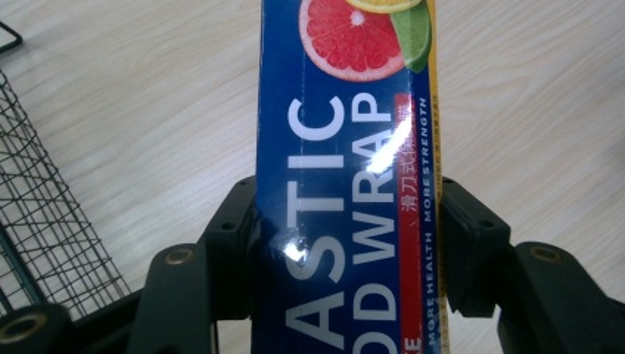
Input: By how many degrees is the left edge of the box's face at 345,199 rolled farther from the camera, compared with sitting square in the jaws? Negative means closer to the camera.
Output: 3
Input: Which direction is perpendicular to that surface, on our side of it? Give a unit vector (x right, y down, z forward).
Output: (-0.05, -0.15, -0.99)
